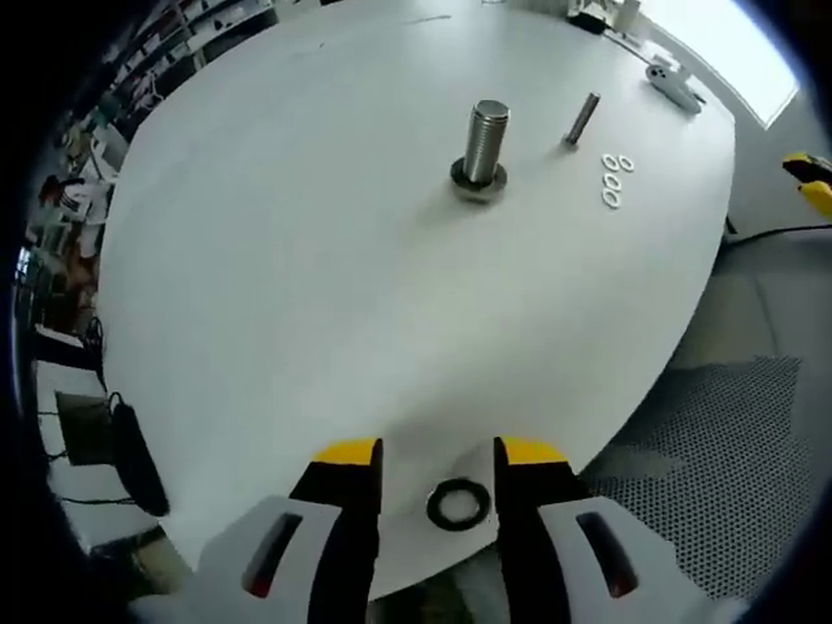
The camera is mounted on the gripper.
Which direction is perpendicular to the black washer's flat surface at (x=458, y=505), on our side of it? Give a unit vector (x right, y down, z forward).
[-0.07, -0.23, -0.97]

